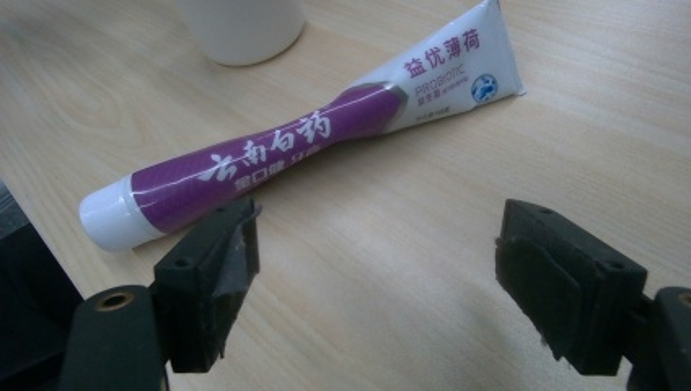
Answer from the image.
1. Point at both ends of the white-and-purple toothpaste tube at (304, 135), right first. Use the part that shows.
(512, 45) and (86, 231)
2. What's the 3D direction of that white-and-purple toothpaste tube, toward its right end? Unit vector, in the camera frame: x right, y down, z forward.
x=0.91, y=-0.41, z=0.08
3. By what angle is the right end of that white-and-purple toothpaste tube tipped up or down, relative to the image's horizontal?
24° up
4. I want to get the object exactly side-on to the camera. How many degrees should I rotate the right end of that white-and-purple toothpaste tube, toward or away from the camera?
turn it 4° toward the camera
